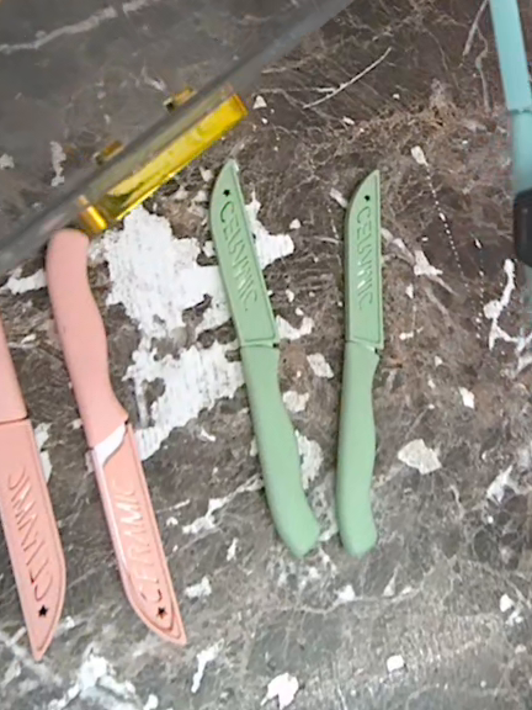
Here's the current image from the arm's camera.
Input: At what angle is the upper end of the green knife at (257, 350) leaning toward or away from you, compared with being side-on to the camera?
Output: 0°
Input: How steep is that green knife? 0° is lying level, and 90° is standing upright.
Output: 3°
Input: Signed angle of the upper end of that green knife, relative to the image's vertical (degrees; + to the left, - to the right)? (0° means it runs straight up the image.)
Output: 11
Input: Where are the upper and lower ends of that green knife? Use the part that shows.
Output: (220, 165) and (298, 557)
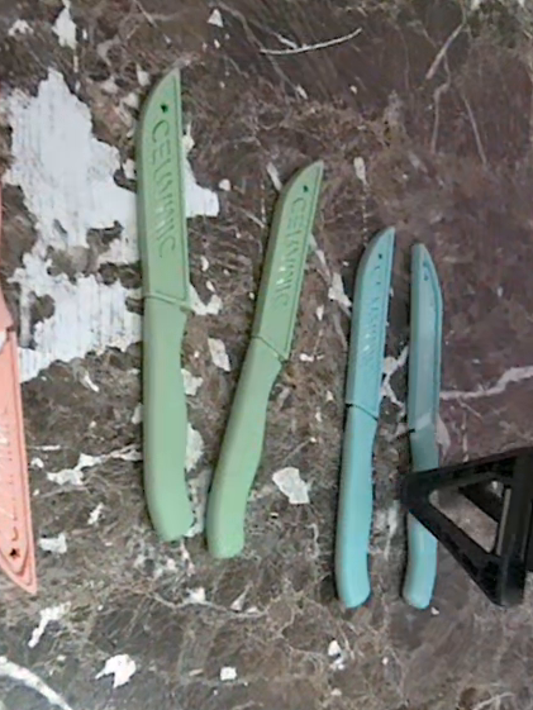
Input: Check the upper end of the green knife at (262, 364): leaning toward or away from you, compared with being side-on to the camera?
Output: away from me
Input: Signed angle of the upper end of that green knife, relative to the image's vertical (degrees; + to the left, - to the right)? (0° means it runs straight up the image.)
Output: -13
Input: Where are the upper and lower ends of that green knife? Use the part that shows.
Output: (311, 159) and (216, 557)
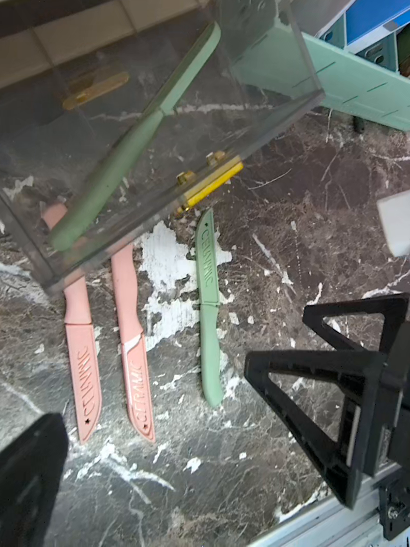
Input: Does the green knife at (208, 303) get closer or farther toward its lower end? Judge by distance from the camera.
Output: farther
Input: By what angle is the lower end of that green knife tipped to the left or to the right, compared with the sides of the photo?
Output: to the right by 2°
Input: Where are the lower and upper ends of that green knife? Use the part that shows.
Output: (211, 407) and (204, 209)
